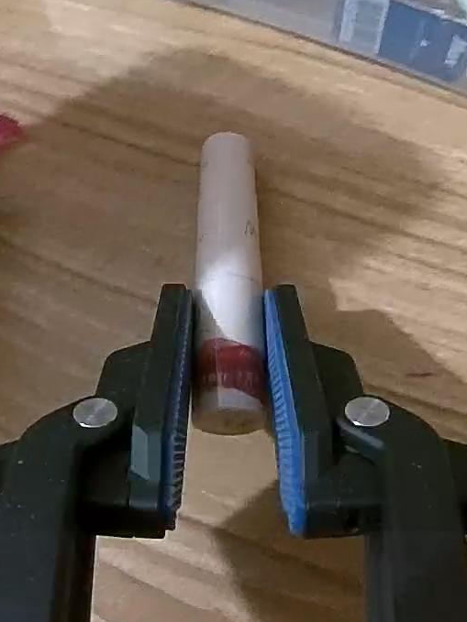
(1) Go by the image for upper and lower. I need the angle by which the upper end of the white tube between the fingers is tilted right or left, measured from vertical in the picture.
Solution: left by 1 degree
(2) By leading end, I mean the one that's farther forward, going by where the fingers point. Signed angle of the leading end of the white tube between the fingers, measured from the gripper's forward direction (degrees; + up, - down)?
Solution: 21
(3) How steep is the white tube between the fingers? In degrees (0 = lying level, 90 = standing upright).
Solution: 15 degrees
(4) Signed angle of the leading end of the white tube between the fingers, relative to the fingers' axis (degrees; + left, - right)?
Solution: 0
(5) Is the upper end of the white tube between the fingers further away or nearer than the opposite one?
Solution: further away
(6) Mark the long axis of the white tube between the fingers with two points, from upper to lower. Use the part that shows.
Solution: [227, 133] and [233, 433]
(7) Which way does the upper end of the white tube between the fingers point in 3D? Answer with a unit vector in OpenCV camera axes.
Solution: [-0.02, -0.77, 0.64]
